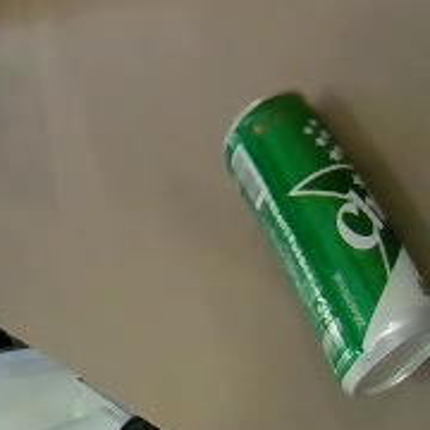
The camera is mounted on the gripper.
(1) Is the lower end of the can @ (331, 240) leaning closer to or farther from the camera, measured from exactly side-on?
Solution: closer
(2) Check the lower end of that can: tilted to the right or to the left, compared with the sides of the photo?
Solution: right
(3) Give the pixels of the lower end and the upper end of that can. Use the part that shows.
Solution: (398, 382) and (253, 104)
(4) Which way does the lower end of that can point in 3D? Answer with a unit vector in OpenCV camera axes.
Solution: x=0.40, y=0.76, z=-0.52
